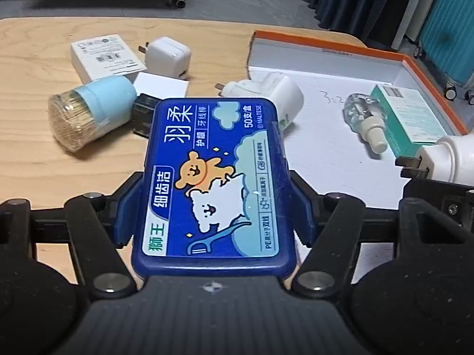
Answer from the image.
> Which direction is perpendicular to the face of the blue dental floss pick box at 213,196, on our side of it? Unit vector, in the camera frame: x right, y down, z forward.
(0.02, -0.57, -0.82)
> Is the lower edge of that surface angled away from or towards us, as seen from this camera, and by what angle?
32 deg towards us.
